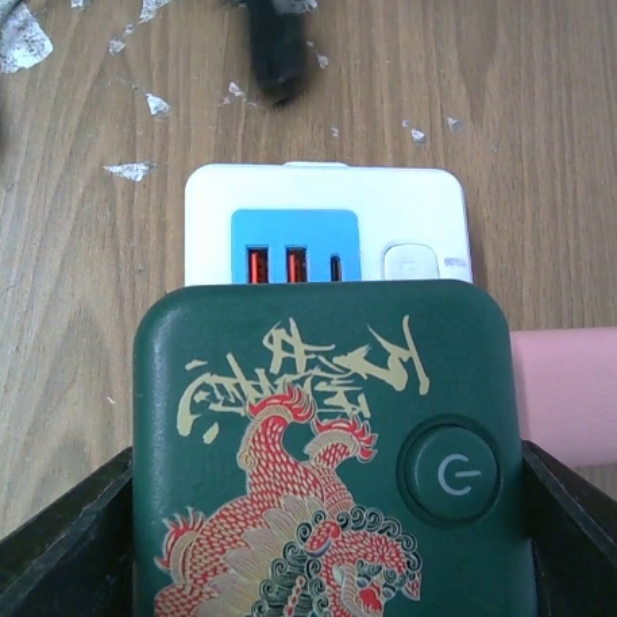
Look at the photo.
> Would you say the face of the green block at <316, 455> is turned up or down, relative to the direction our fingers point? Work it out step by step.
Normal (right, down, forward): (0.07, -0.15, -0.99)
Fingers: (0.03, -0.46, 0.88)
Result: up
